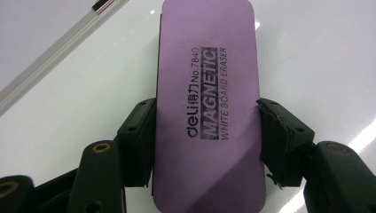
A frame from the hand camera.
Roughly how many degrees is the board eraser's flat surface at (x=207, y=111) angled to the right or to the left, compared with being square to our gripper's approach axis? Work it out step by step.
Normal (right, down, forward): (0.04, -0.20, -0.98)
Fingers: (0.00, -0.32, 0.95)
Result: 2° right
